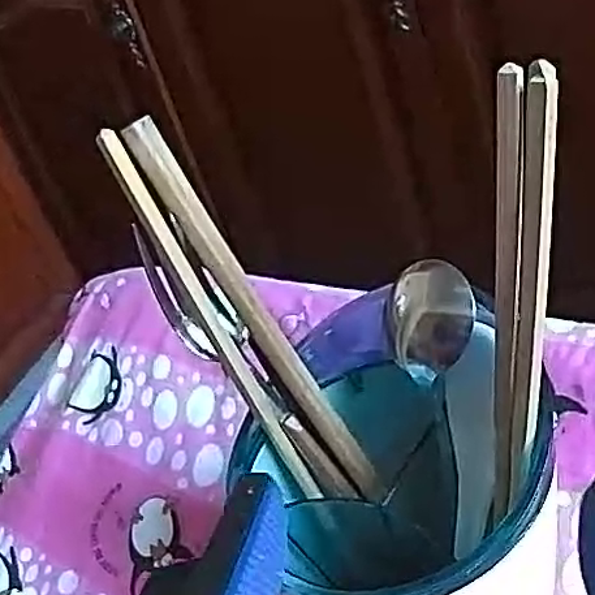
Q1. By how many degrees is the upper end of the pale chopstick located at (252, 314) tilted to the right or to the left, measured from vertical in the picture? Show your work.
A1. Ends: upper (134, 122); lower (377, 502)
Result: To the left by 33 degrees.

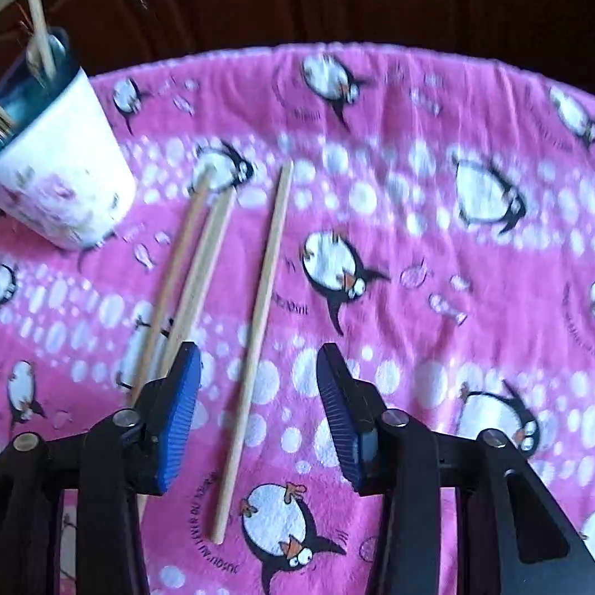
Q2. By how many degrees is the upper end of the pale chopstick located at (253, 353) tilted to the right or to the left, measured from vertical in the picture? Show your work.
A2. Ends: upper (287, 159); lower (215, 544)
Result: To the right by 11 degrees.

